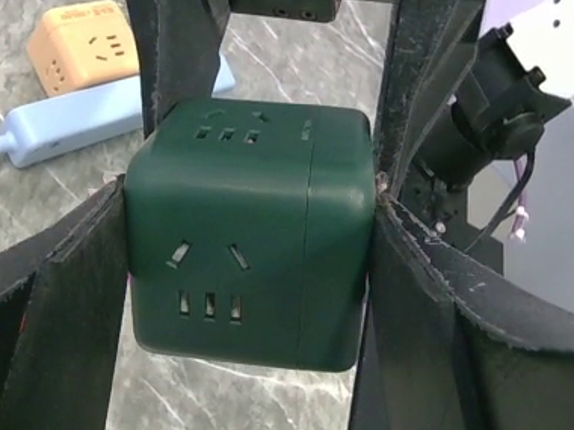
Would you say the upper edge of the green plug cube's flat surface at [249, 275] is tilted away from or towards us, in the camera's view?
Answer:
towards
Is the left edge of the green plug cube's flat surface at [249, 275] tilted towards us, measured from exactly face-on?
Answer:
no
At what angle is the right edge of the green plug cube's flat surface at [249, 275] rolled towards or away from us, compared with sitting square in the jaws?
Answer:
towards by 5°
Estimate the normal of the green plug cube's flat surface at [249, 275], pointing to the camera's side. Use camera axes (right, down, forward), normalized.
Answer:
[-0.09, 0.40, -0.91]
